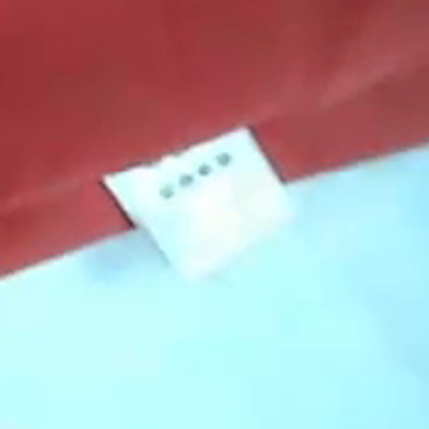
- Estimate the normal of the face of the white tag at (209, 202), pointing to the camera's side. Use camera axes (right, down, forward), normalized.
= (0.40, 0.43, -0.81)
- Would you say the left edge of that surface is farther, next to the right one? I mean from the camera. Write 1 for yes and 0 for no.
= 0
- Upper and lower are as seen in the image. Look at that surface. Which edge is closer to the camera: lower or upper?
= Upper.
